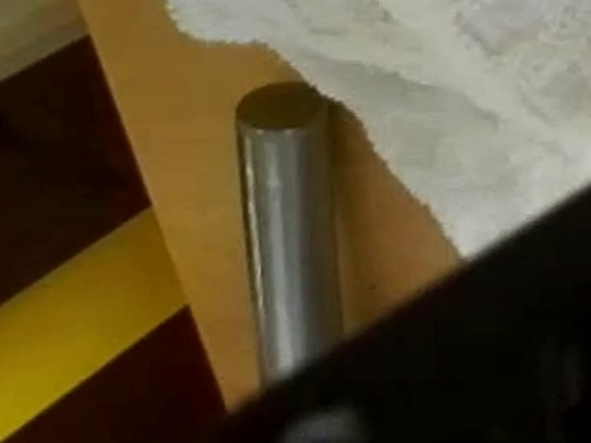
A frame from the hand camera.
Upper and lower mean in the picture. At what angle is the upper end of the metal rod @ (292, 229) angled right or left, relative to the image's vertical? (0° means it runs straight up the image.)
2° left
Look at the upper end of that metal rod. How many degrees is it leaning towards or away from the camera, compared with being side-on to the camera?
40° towards
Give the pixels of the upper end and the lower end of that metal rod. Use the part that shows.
(288, 83) and (297, 382)
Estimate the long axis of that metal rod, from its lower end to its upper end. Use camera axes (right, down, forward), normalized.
(-0.05, -0.77, -0.64)
